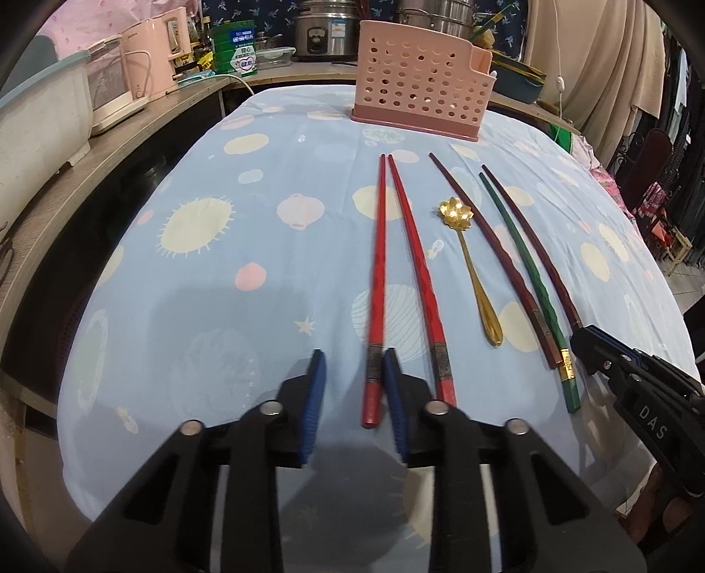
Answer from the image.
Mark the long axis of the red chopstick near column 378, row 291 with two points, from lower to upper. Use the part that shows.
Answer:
column 369, row 428 and column 382, row 154
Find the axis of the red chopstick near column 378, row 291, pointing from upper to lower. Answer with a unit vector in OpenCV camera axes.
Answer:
(-0.09, 0.80, -0.59)
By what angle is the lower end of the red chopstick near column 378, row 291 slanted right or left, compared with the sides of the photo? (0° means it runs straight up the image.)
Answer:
3° left
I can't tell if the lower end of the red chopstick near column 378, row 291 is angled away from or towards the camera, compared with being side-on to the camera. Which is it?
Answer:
towards
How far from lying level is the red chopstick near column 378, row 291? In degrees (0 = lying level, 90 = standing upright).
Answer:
0°
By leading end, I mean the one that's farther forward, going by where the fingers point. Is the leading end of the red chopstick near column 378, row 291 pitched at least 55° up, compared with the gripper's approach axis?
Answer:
no
